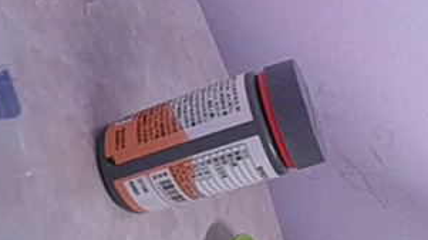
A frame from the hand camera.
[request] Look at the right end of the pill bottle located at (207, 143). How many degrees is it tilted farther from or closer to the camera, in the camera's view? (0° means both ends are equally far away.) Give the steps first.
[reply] Ends: right (314, 109); left (102, 178)
Axis, left to right (right, down, forward): [0.91, -0.32, -0.25]
Result: 17° closer
